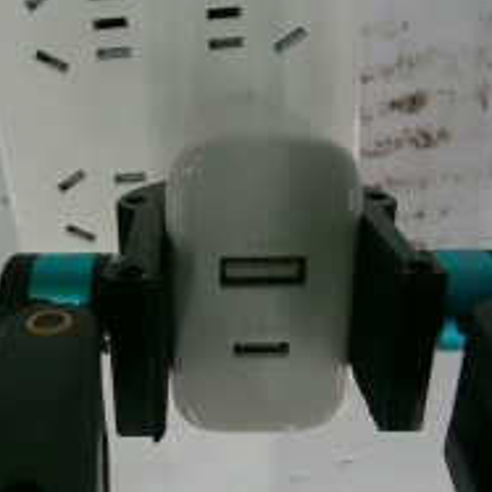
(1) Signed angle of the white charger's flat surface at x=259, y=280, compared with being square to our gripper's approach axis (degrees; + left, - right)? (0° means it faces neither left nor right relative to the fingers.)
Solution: 1
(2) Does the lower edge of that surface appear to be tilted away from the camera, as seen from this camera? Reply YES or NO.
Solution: YES
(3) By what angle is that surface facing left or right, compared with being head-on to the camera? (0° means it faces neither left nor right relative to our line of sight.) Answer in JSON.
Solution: {"direction": "right", "degrees": 6}
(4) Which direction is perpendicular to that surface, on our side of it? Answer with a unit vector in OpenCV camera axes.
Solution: x=0.08, y=0.31, z=-0.95
